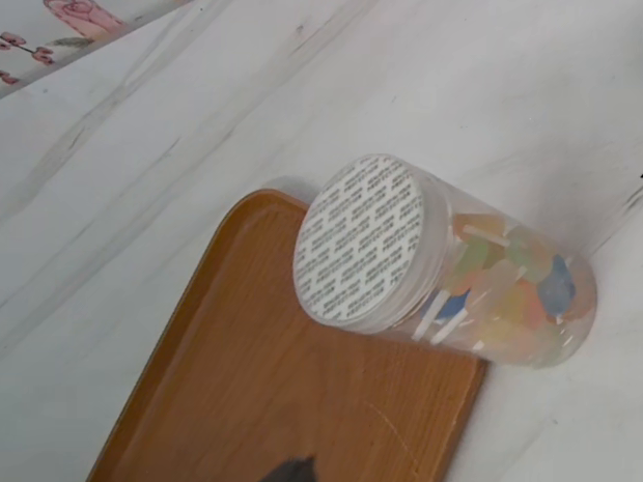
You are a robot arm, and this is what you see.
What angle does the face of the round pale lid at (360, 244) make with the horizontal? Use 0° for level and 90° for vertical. 1°
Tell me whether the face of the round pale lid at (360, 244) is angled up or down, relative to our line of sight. up
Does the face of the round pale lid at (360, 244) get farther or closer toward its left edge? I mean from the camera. farther
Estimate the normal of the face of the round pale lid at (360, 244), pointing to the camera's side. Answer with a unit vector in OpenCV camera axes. x=-0.73, y=-0.28, z=-0.62
